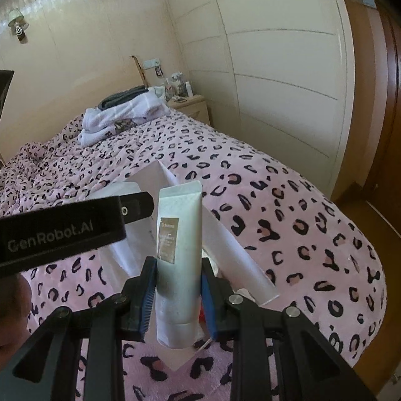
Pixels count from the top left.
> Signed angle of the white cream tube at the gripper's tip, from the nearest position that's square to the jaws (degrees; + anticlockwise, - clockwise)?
-1
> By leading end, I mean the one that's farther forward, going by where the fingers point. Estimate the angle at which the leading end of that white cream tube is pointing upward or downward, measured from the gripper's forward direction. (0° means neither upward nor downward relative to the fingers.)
upward by 73 degrees
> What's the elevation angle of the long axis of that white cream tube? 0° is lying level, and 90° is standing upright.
36 degrees
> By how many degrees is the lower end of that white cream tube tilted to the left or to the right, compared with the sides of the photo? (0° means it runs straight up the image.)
to the left by 1 degree
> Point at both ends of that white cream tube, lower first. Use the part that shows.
(x=177, y=348) and (x=179, y=180)
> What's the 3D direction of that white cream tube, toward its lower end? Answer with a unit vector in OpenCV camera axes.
(0.00, 1.00, -0.08)
